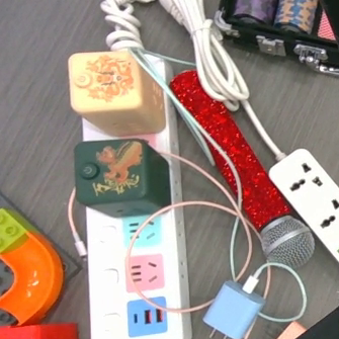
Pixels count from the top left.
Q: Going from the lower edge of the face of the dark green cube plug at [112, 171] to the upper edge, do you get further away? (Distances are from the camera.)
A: Yes
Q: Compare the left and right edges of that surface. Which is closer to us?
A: Right
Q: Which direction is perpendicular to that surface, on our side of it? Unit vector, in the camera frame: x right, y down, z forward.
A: [-0.34, -0.29, -0.90]
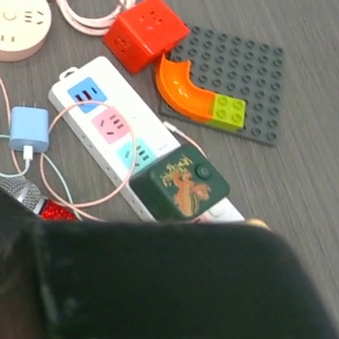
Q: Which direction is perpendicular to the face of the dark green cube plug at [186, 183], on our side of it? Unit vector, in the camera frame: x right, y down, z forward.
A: [0.39, -0.21, -0.89]
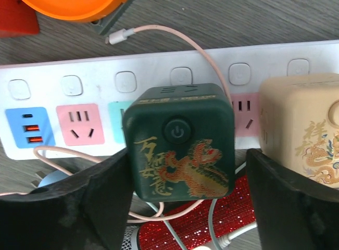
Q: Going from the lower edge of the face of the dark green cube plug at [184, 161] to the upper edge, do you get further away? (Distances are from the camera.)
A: No
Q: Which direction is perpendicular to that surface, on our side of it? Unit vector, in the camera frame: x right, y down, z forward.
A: [-0.13, 0.29, -0.95]
